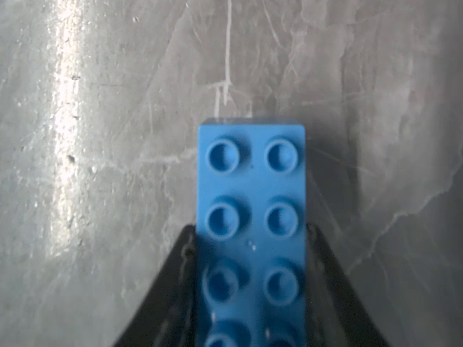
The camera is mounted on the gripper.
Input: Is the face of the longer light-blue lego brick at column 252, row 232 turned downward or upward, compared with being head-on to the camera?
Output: down
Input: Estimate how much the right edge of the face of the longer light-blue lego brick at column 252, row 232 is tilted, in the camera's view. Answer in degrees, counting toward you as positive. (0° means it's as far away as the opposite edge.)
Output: 0
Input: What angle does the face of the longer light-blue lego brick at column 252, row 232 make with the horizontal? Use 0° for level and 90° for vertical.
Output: 4°
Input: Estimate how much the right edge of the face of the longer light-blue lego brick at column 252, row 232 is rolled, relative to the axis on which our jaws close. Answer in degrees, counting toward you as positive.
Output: 1
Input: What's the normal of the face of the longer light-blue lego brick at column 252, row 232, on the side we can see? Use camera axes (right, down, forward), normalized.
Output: (-0.06, 0.22, -0.97)
